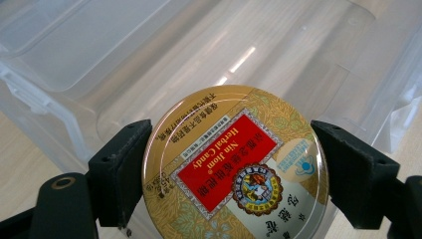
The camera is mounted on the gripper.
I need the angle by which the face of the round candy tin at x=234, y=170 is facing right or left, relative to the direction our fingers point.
1° right
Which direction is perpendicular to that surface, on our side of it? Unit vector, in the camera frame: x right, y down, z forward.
[0.01, -0.31, -0.95]
